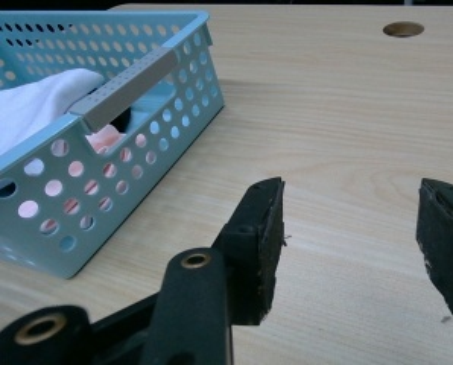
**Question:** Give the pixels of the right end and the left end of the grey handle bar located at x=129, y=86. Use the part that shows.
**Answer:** x=174, y=52 and x=80, y=123

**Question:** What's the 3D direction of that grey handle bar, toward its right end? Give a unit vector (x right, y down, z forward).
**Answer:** [0.47, -0.70, 0.54]

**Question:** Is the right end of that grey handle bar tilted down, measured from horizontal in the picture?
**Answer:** no

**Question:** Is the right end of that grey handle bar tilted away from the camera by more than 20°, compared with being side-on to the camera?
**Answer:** yes

